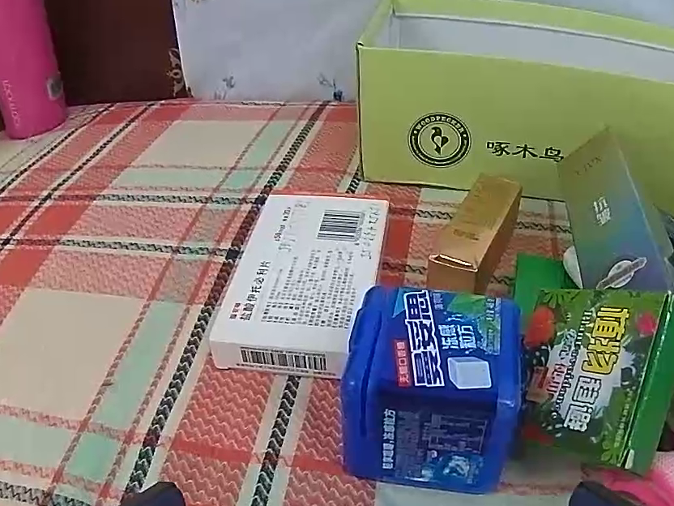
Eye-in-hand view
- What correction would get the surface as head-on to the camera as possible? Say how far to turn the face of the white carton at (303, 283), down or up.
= turn it down by 48°
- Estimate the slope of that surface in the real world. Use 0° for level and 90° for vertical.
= 3°
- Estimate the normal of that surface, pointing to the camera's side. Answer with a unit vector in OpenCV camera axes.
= x=-0.04, y=-0.77, z=-0.63
